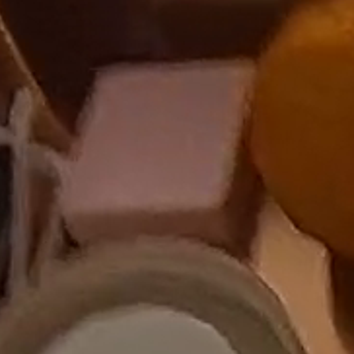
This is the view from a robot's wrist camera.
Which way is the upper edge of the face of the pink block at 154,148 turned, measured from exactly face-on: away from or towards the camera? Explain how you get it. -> Normal (right, down, forward): [-0.34, -0.64, -0.69]
Result: away from the camera
